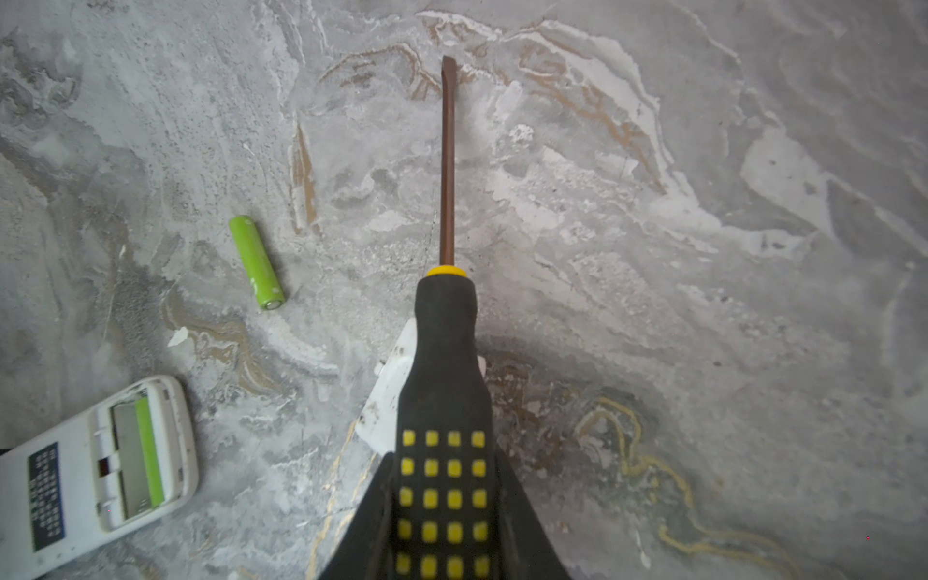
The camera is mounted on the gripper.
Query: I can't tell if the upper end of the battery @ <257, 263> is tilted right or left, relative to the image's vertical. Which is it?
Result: Left.
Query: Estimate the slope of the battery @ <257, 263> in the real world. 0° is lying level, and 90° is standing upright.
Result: 2°.
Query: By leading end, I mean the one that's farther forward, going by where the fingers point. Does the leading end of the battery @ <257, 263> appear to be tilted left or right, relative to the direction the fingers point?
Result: Left.
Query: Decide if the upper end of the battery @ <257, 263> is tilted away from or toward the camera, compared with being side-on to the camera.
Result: Away.
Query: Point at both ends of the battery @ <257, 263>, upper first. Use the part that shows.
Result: <238, 215> and <275, 308>
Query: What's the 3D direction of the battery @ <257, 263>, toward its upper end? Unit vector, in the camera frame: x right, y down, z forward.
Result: [-0.52, -0.82, 0.24]
